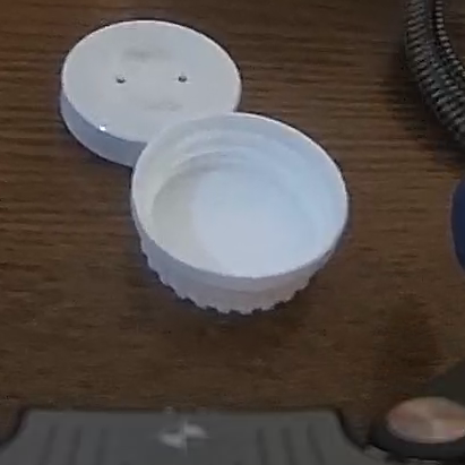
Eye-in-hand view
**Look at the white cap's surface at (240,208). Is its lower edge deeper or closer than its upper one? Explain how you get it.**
Normal (right, down, forward): (0.12, -0.56, -0.82)
Result: closer

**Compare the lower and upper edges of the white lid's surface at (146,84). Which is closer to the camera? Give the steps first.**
Normal (right, down, forward): (0.16, -0.57, -0.81)
Result: lower

